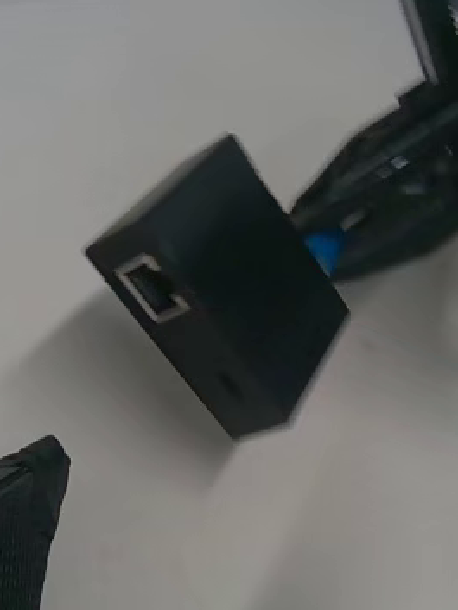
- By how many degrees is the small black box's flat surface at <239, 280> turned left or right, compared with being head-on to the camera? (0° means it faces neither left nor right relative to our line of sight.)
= right by 43 deg
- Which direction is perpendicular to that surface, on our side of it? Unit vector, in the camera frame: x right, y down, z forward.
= (0.64, -0.27, -0.72)
